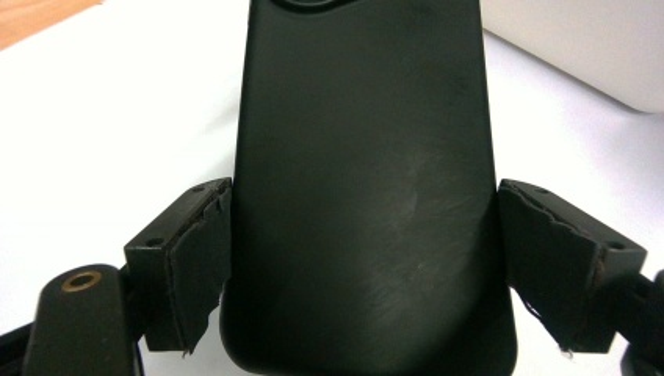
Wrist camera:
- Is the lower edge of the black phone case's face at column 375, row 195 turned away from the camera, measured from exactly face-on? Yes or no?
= No
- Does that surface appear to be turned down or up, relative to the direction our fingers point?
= Up
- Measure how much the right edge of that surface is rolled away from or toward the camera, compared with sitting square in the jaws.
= 2 degrees away from the camera
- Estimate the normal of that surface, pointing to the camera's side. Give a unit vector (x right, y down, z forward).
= x=0.03, y=-0.24, z=-0.97
